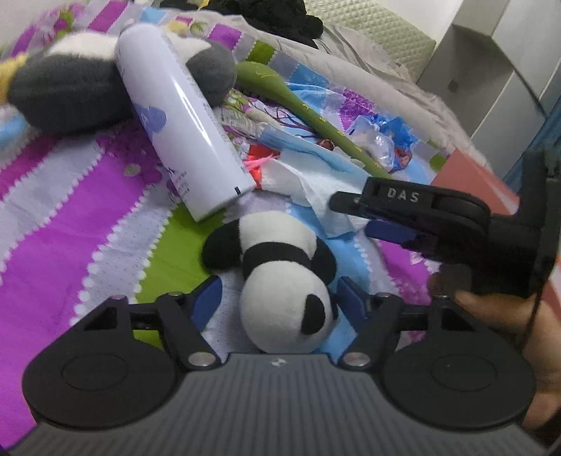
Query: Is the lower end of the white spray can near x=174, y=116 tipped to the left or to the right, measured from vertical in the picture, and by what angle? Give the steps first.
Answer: Ends: lower x=227, y=205; upper x=128, y=27
Result: 29° right
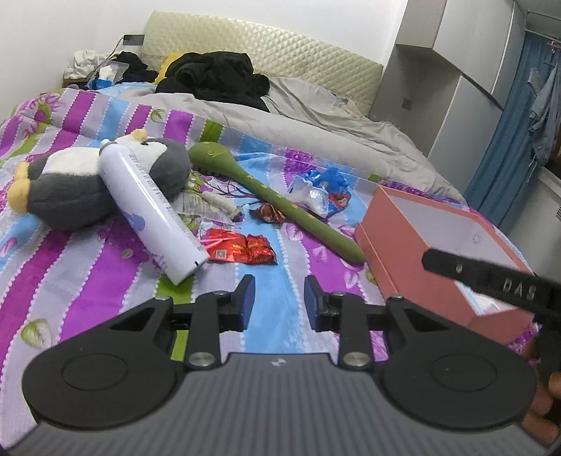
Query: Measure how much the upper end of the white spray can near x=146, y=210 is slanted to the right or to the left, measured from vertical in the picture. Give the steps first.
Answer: Ends: upper x=105, y=143; lower x=192, y=273
Result: 34° left
